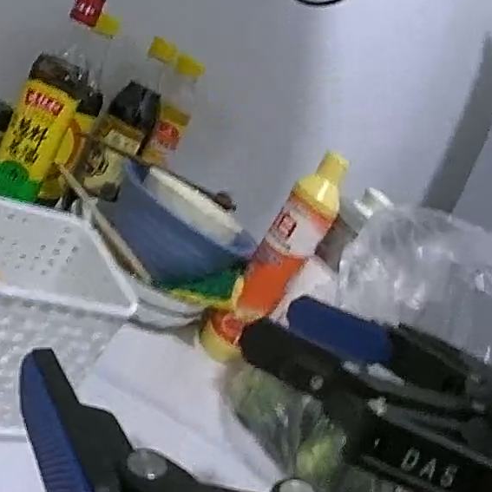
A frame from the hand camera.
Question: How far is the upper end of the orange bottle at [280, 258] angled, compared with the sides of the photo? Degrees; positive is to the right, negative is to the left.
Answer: 33

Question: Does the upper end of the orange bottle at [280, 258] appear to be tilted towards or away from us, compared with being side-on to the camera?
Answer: Towards

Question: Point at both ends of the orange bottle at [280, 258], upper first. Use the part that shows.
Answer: [340, 156] and [209, 354]

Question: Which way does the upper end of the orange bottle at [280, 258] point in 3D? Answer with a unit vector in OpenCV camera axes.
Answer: x=0.56, y=-0.80, z=-0.20

